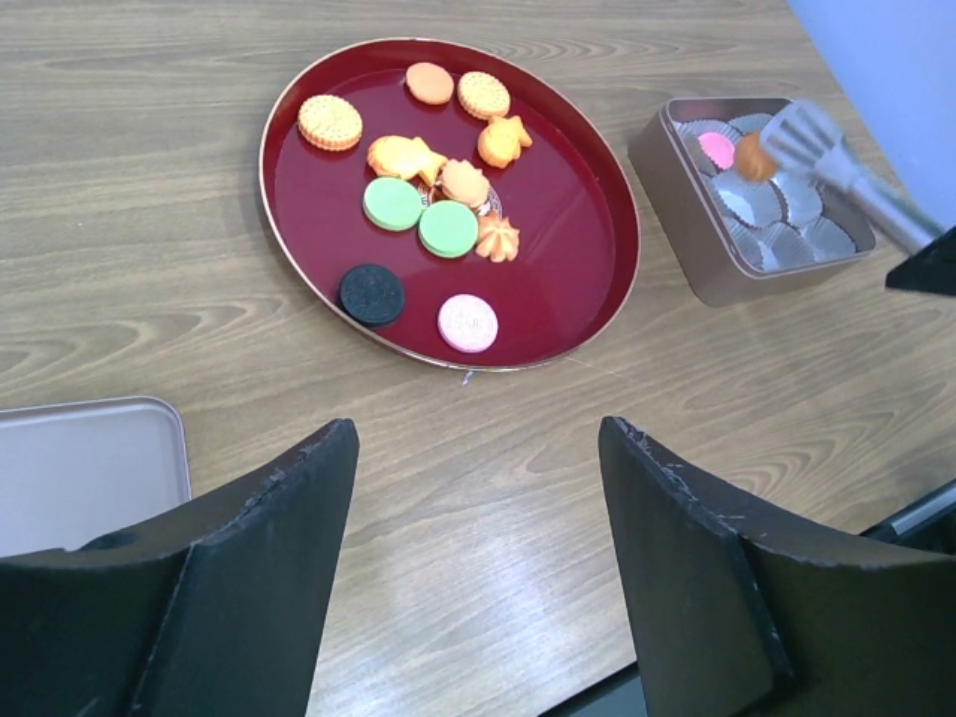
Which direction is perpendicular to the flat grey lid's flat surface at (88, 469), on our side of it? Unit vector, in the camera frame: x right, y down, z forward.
(0.32, -0.36, -0.88)

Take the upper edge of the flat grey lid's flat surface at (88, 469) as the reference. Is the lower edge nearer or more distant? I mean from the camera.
nearer

